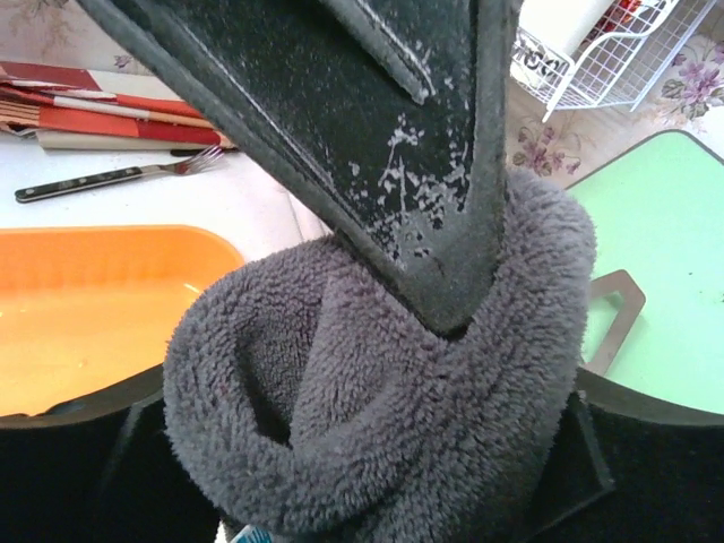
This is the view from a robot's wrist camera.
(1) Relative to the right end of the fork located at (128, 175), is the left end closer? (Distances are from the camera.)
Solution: Yes
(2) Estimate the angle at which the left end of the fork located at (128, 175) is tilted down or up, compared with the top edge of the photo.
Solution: 10 degrees down
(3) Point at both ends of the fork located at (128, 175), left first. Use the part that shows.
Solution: (14, 195) and (224, 159)
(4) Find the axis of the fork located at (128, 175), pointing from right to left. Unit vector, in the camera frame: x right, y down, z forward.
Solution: [-0.60, 0.32, -0.73]
